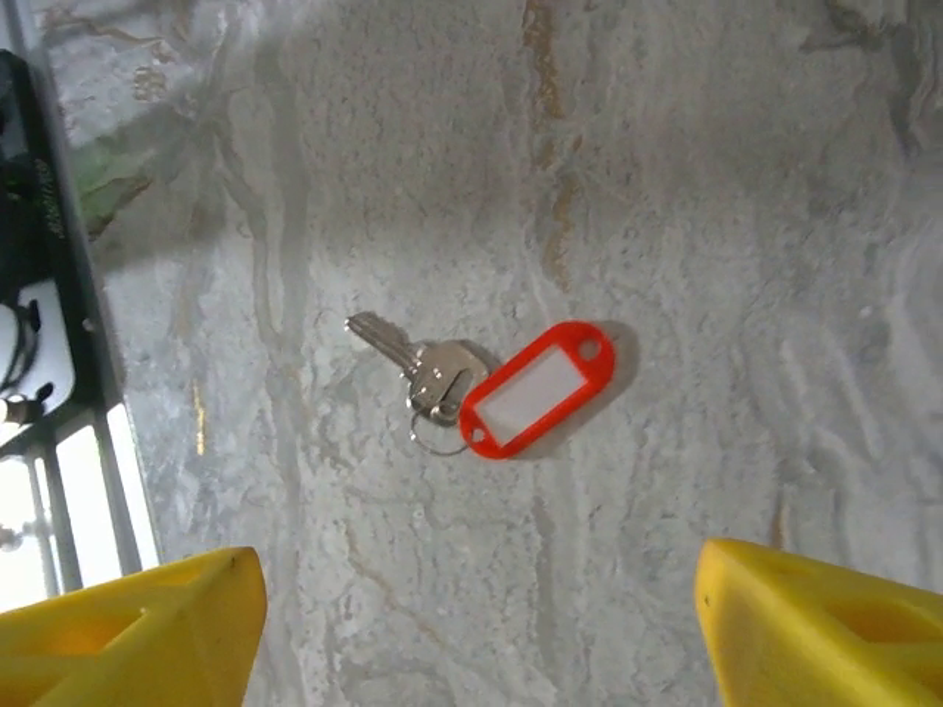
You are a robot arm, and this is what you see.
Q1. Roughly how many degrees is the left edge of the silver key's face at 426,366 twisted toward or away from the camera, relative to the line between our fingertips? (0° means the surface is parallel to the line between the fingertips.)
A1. 22° away from the camera

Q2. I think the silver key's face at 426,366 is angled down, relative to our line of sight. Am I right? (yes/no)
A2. No

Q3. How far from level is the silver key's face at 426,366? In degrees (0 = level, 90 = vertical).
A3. 1°

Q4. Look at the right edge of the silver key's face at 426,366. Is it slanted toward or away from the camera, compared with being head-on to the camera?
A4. Toward the camera

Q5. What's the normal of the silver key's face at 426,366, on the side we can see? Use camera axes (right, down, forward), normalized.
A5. (-0.38, -0.19, -0.91)

